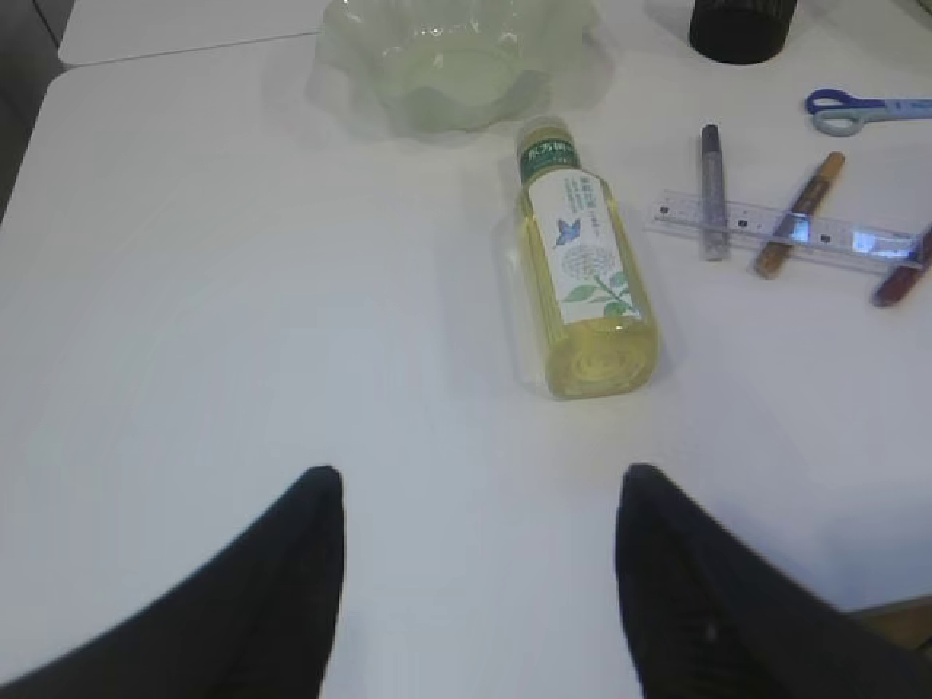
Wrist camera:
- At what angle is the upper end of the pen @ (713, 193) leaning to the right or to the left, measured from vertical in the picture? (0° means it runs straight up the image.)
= To the left by 2 deg.
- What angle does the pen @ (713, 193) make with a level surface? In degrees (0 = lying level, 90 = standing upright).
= 0 deg.
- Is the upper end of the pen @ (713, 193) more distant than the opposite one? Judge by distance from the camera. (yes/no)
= Yes.
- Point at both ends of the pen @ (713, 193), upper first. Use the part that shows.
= (711, 125) and (716, 260)
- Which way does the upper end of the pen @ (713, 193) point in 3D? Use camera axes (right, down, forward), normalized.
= x=0.18, y=-0.80, z=0.57
